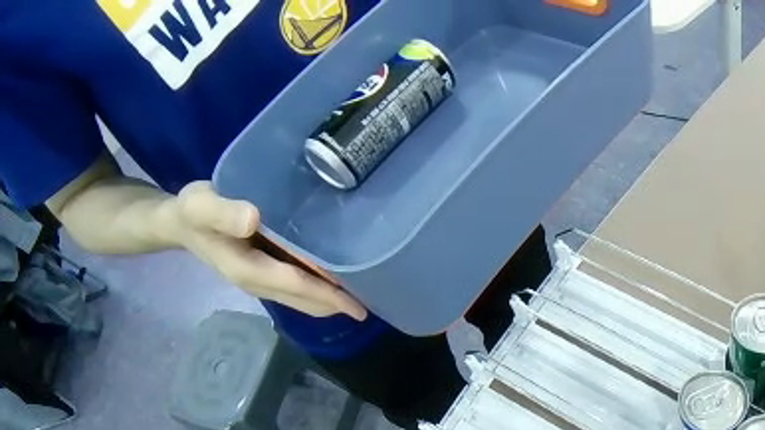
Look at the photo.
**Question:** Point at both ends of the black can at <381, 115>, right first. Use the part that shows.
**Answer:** <444, 56> and <321, 176>

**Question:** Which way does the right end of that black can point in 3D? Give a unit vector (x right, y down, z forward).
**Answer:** (0.65, -0.72, 0.25)

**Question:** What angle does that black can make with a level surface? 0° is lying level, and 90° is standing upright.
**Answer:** 1°

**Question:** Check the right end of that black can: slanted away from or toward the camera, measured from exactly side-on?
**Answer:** away

